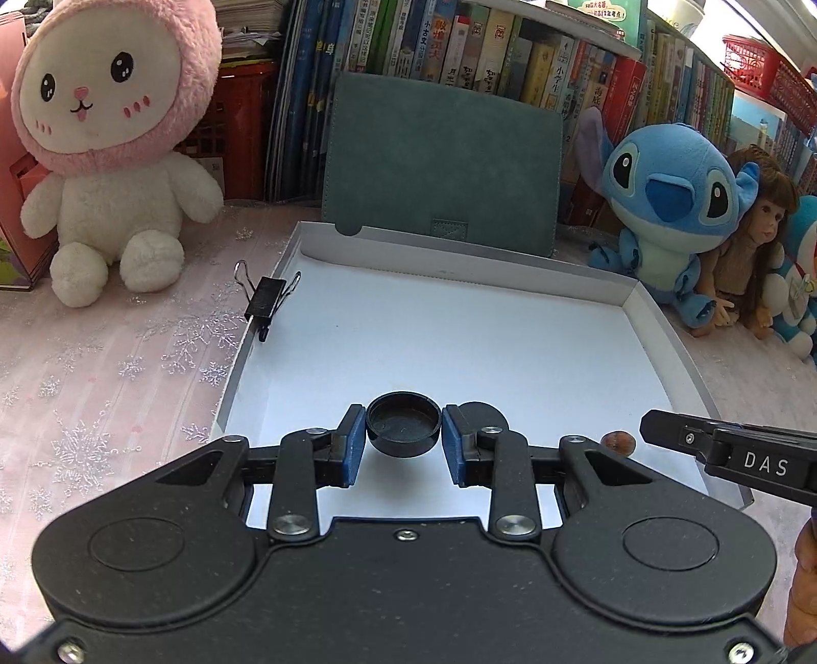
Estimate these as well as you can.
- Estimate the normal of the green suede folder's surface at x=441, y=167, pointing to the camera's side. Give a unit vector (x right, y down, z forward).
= x=0.19, y=0.27, z=-0.94
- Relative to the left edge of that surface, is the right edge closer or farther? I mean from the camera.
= farther
